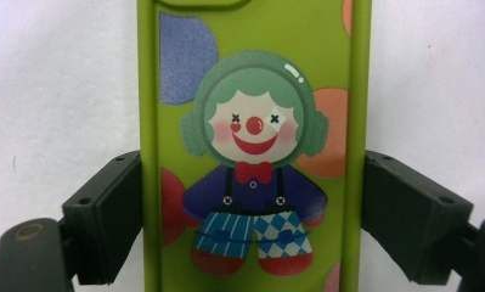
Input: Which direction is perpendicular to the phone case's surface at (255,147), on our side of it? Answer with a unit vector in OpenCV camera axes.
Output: (0.05, 0.09, -0.99)
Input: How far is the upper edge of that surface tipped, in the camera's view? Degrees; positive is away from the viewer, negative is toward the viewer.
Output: -6
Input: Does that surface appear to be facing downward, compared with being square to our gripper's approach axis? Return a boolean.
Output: false
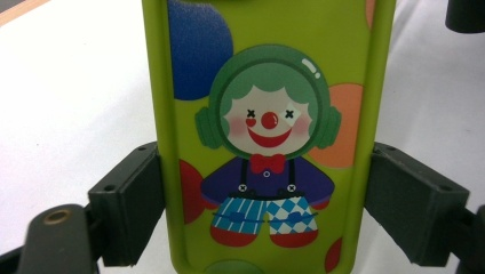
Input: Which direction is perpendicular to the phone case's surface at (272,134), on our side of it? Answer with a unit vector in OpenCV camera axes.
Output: (0.00, 0.22, -0.97)
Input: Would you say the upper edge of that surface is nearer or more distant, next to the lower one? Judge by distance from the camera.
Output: nearer
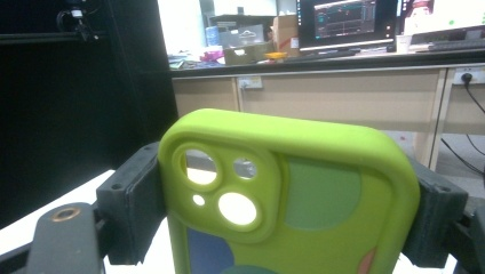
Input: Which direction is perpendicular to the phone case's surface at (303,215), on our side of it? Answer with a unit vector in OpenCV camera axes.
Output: (-0.24, 0.29, -0.93)
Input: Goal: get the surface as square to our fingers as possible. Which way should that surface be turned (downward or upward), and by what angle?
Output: turn it 1° down
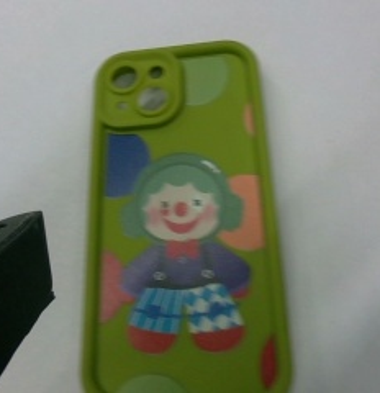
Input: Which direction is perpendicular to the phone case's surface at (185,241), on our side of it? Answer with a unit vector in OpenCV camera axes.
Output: (-0.13, -0.29, -0.95)
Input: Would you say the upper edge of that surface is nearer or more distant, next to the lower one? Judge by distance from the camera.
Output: more distant
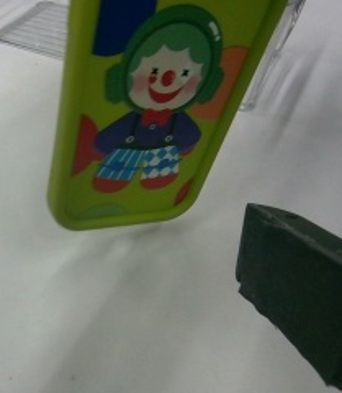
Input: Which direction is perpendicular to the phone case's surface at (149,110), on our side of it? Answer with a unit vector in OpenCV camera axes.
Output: (0.44, 0.61, -0.66)
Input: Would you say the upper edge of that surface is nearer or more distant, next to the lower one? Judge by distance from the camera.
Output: nearer
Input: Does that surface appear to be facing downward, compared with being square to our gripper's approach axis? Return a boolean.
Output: true
